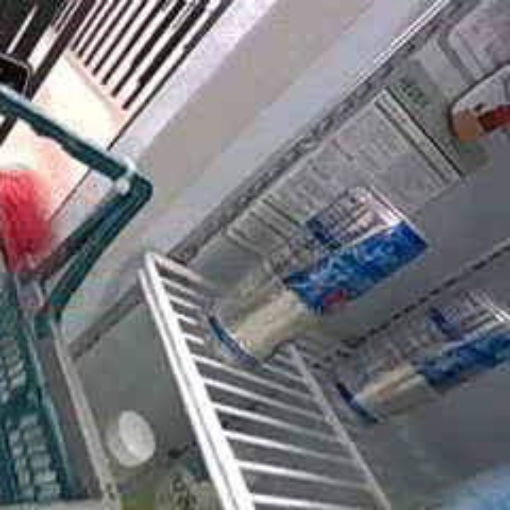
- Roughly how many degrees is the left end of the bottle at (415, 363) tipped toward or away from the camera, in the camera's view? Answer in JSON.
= {"direction": "away", "degrees": 11}
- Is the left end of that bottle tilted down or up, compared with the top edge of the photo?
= Down
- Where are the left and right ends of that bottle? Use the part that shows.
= (338, 411) and (506, 308)
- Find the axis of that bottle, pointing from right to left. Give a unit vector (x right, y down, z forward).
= [-0.69, 0.68, 0.24]
